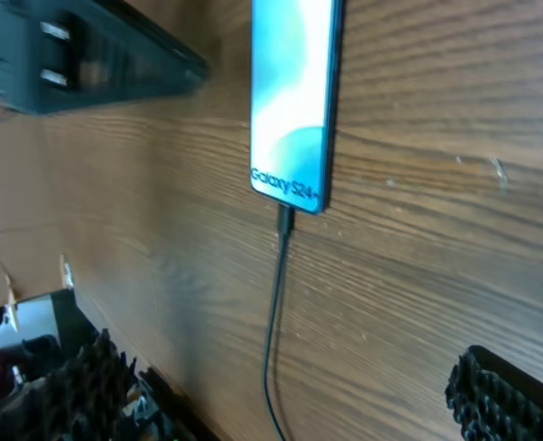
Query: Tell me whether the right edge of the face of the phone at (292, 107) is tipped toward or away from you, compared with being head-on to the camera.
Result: Toward me
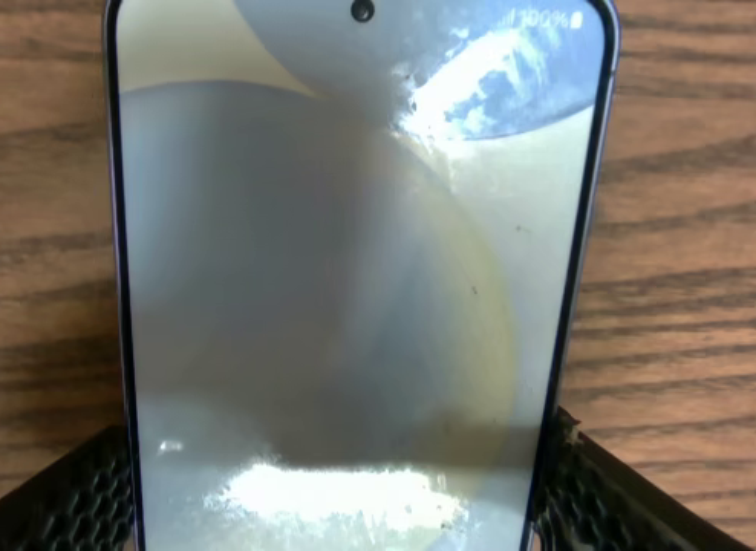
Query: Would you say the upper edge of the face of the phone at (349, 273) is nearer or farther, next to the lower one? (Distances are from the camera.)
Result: Nearer
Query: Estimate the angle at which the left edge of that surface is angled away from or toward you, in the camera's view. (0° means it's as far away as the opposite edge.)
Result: 5° toward me
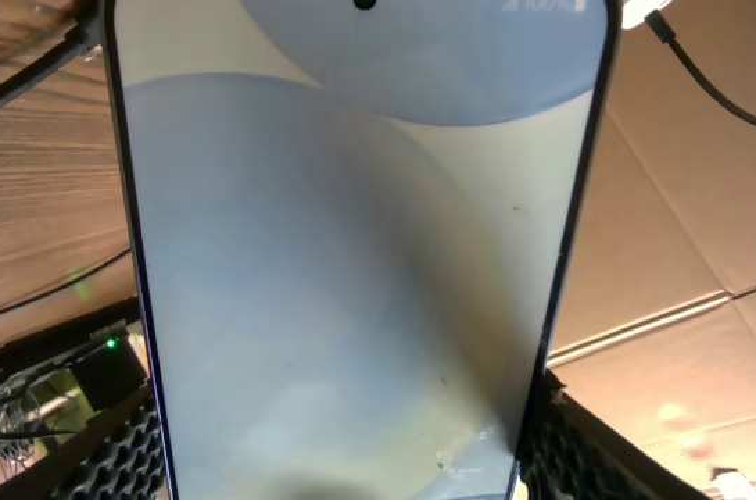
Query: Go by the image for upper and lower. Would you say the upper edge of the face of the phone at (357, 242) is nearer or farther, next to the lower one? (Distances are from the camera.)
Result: Nearer
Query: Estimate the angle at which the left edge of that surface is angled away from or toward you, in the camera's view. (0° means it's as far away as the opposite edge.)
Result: 3° toward me
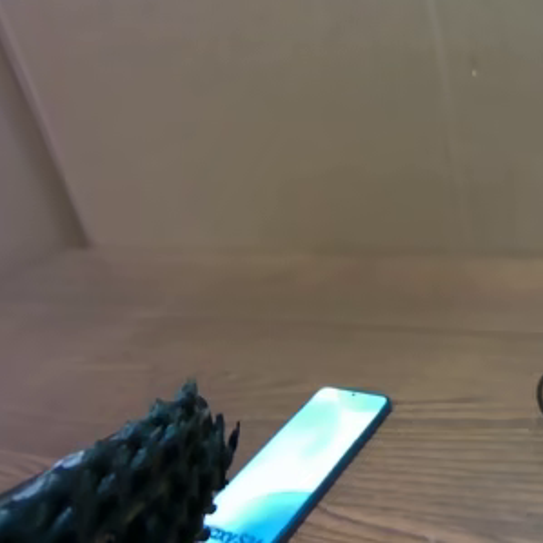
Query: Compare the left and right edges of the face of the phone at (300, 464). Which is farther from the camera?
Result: The left edge
